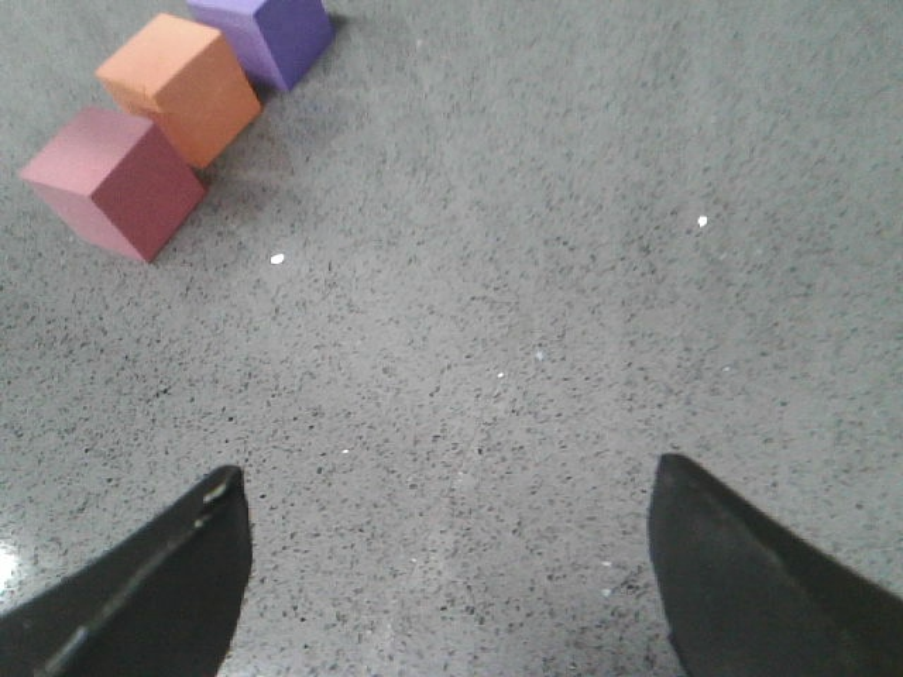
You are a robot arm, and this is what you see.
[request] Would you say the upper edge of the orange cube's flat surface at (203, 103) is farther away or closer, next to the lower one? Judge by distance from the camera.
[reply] Closer
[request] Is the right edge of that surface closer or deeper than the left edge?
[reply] Deeper
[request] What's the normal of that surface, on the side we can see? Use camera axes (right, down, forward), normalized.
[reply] [0.80, 0.41, -0.43]
